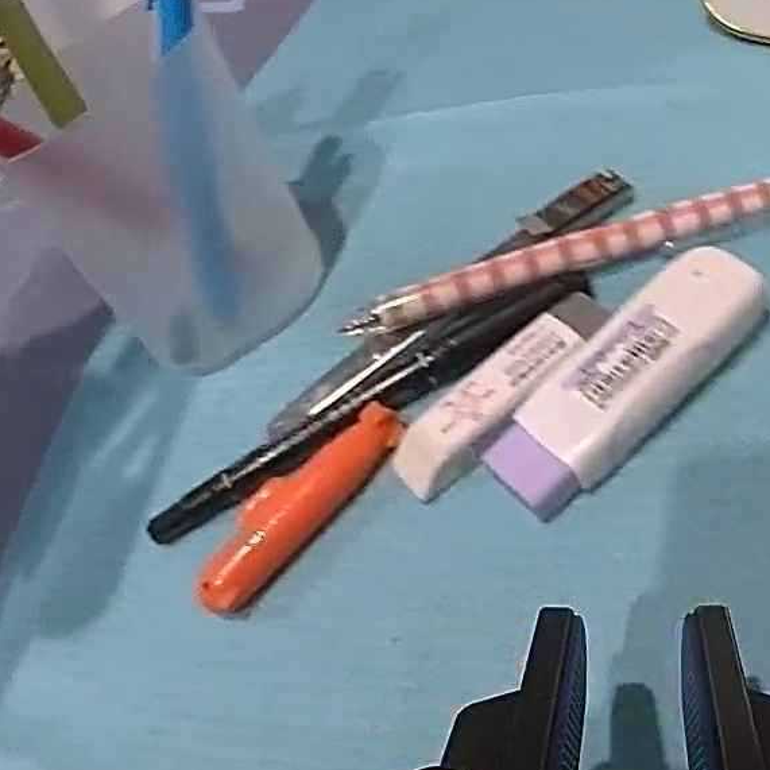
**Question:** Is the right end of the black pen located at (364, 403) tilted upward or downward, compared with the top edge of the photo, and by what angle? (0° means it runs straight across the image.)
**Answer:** 31 degrees up

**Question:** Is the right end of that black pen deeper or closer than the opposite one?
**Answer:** closer

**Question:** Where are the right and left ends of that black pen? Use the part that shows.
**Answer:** (585, 277) and (150, 537)

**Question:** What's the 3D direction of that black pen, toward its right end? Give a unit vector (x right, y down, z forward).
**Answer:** (0.86, -0.50, -0.10)

